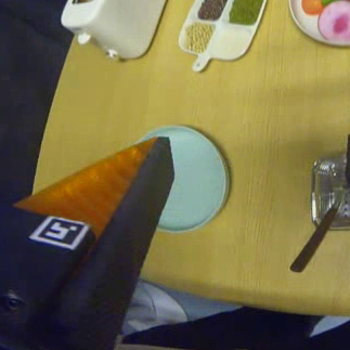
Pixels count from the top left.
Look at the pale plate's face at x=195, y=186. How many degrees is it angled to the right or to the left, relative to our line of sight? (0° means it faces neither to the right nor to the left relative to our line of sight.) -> 36° left
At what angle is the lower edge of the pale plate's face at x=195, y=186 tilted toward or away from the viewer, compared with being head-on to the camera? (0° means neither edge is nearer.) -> 5° toward
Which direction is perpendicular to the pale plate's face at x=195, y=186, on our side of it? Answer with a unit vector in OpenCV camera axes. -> (-0.63, -0.12, -0.77)
